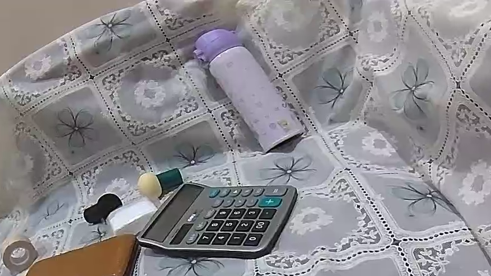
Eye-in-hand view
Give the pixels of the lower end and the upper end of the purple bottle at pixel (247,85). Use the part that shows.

(282,143) and (209,30)

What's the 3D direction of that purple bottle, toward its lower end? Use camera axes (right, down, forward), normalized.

(0.47, 0.87, -0.17)

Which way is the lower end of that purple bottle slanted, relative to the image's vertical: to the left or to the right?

Right

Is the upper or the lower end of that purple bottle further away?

Upper

